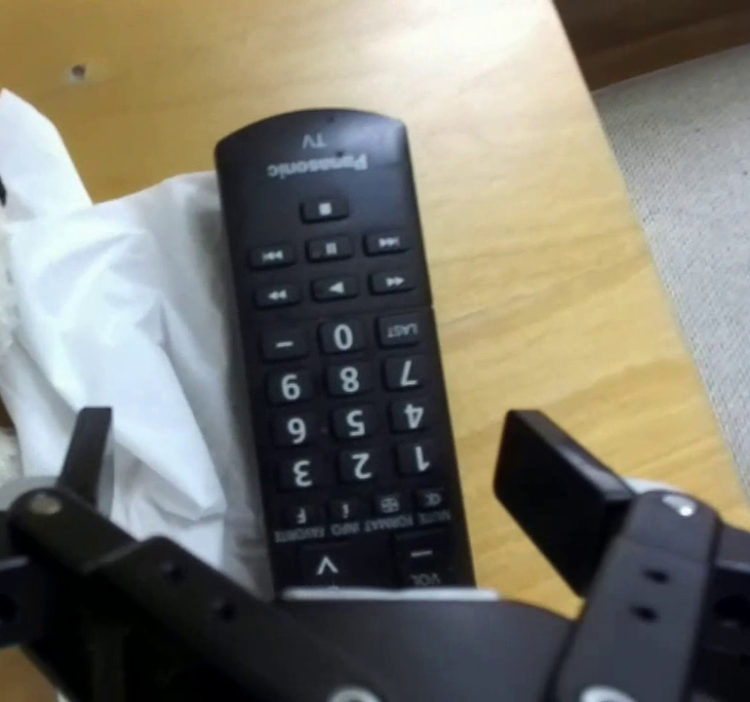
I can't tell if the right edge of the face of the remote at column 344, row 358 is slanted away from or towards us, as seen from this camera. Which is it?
Away from us
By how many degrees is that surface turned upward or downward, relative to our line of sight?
5° upward
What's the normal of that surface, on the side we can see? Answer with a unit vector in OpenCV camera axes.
[0.28, -0.09, -0.96]
